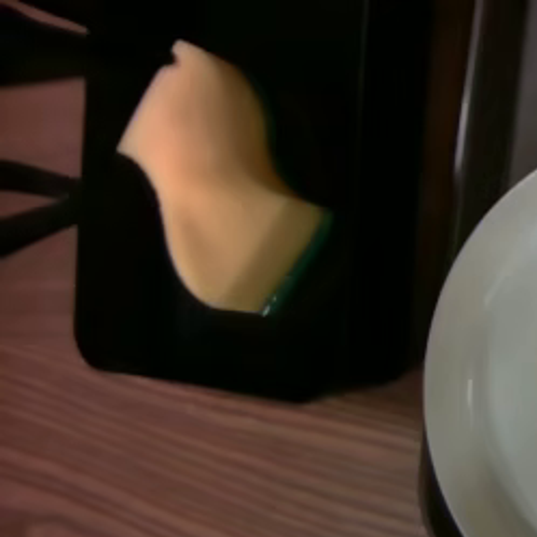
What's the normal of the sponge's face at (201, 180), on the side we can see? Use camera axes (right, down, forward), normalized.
x=-0.78, y=-0.11, z=-0.61
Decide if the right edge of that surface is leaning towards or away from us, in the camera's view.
Towards us
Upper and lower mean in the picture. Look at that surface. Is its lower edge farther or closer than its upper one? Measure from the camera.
Closer
